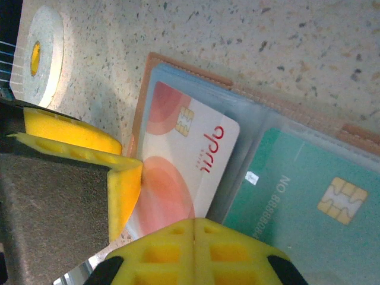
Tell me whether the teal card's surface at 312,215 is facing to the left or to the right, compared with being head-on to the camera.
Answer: left
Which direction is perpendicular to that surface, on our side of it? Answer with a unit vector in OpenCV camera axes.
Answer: (-0.65, -0.02, -0.76)
